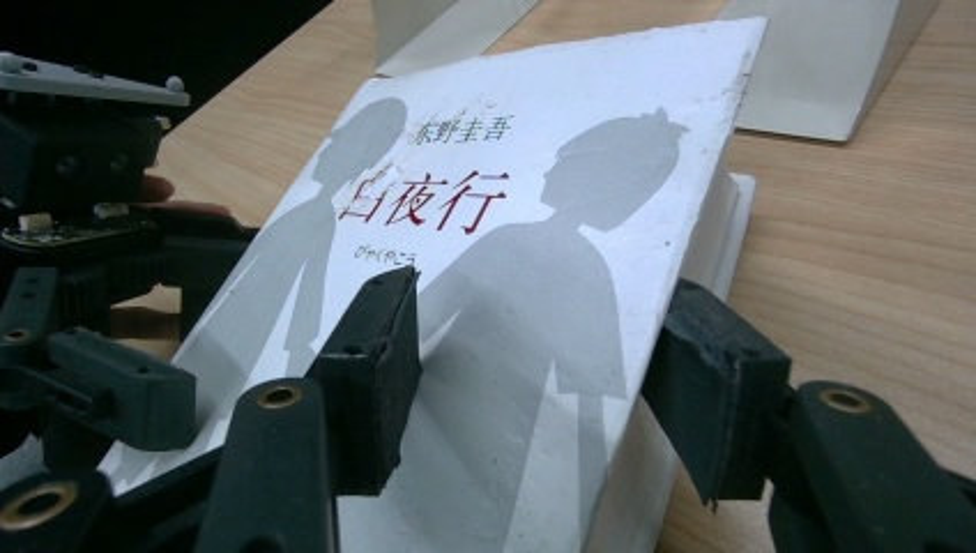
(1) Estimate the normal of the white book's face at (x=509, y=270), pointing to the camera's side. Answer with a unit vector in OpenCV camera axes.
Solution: [-0.42, -0.53, -0.74]
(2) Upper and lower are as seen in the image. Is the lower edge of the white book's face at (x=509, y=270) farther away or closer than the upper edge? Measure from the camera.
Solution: closer
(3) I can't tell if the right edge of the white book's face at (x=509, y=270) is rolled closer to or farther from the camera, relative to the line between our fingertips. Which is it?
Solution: closer to the camera
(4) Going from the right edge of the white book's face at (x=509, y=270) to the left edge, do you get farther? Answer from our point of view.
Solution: yes
